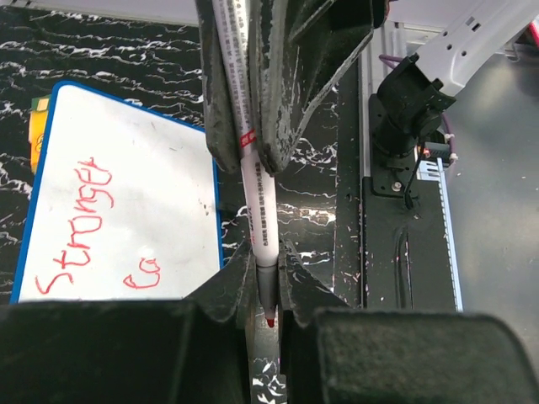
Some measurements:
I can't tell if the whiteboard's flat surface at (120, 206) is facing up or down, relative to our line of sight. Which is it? Up
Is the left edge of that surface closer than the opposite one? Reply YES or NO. YES
